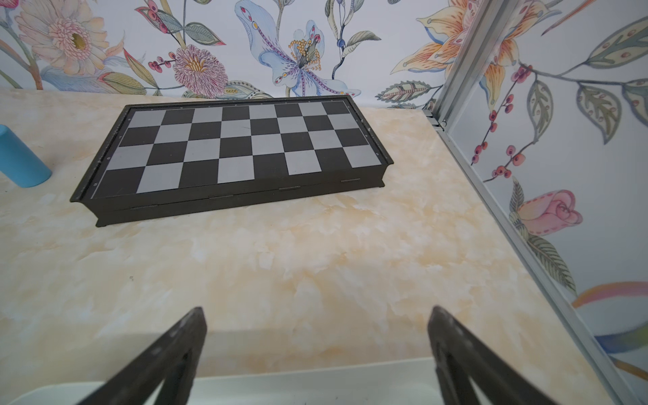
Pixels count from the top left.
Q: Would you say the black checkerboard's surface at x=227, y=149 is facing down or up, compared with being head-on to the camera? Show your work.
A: Normal (right, down, forward): [0.10, -0.64, -0.76]
Result: Up
